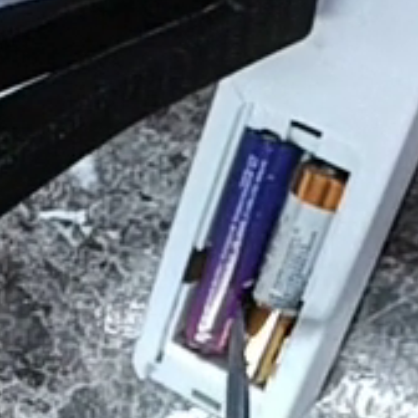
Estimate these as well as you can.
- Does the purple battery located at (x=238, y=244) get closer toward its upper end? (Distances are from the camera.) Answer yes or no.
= yes
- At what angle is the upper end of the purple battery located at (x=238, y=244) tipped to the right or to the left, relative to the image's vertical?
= to the right by 21°
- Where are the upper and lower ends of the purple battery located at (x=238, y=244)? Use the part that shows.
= (x=279, y=136) and (x=197, y=351)
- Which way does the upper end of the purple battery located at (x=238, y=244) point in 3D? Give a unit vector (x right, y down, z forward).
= (0.33, -0.91, -0.26)
